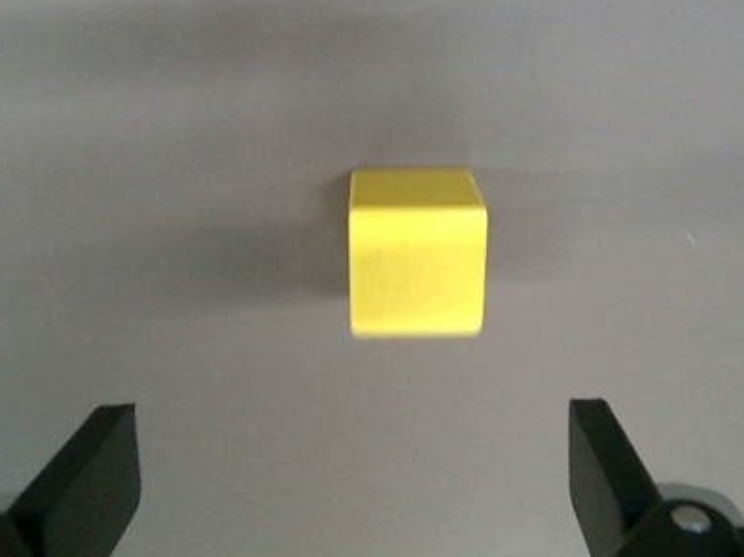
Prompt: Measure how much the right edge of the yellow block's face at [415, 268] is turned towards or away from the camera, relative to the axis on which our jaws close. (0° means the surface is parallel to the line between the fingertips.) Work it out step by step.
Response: Normal (right, down, forward): [-0.03, 0.43, -0.90]
Line between the fingertips: [1.00, -0.01, -0.04]
Result: 0°

